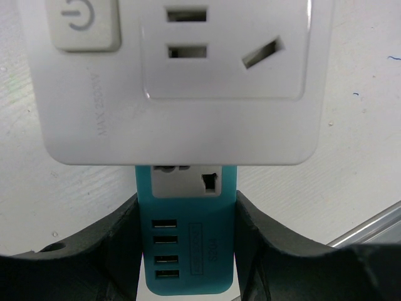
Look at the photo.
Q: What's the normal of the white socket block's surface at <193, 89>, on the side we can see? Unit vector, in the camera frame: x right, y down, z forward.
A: [0.01, 0.27, -0.96]
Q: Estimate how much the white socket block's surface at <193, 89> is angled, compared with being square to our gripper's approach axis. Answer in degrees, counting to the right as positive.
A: 1
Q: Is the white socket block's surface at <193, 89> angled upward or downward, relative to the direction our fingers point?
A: up
